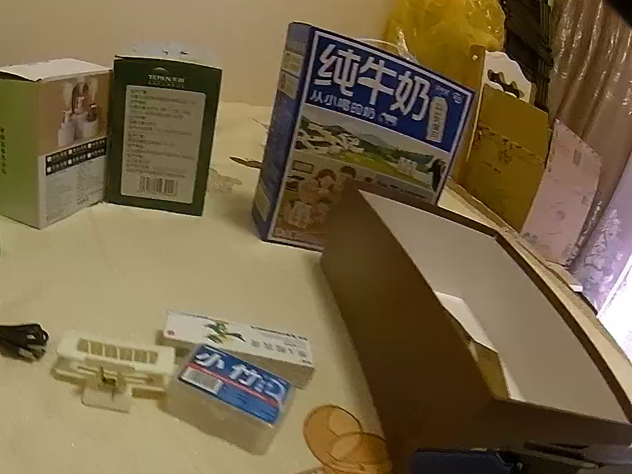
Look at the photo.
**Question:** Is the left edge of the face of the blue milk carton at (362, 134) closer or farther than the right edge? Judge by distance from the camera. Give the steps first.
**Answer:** Normal (right, down, forward): [0.26, 0.46, -0.85]
Result: closer

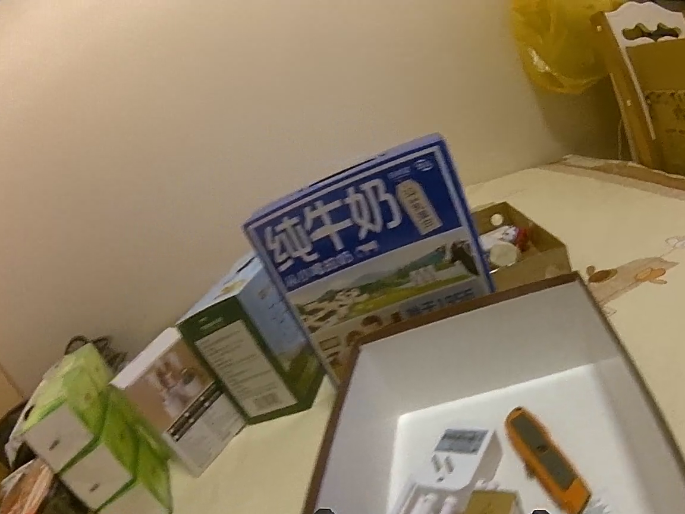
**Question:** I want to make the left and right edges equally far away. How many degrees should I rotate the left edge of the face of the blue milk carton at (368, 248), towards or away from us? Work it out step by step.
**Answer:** Normal (right, down, forward): [-0.17, 0.33, -0.93]
Result: turn it 7 degrees towards us

